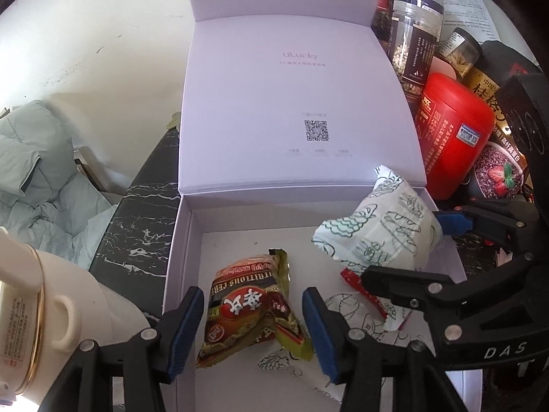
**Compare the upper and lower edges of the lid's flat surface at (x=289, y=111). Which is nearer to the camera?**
the lower edge

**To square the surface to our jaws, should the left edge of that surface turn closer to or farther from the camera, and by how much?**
turn it closer to the camera by 3°

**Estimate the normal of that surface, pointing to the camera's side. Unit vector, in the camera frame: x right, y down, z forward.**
[0.06, -0.13, -0.99]

